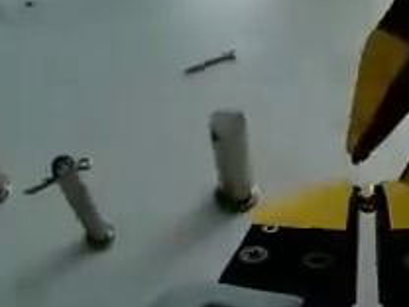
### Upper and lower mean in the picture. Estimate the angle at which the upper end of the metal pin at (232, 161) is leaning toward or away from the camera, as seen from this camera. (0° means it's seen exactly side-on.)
49 degrees toward the camera

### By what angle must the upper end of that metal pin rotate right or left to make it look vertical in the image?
turn it 6 degrees right

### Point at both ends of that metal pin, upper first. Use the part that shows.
(227, 110) and (238, 211)

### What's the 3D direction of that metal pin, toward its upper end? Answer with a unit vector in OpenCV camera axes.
[-0.10, -0.68, -0.72]

